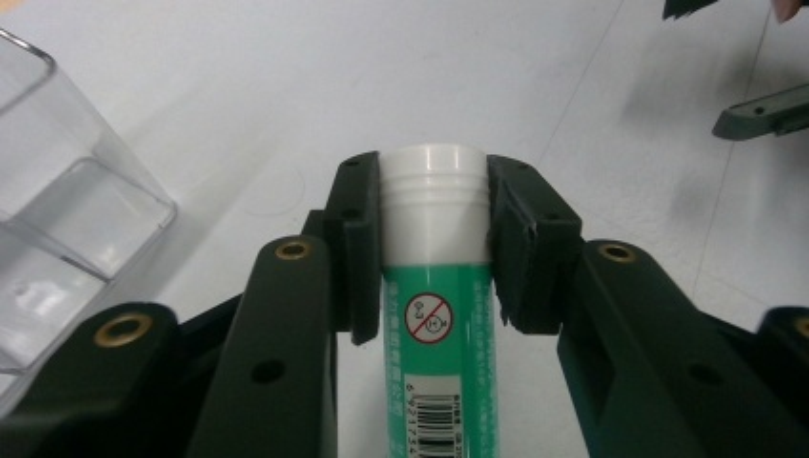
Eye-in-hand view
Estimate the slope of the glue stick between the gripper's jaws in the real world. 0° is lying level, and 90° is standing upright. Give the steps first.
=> Ends: lower (442, 457); upper (432, 144)
Axis, upper to lower (right, down, forward): [0.02, 0.98, -0.20]
Up: [0.10, -0.43, -0.90]
Result: 14°
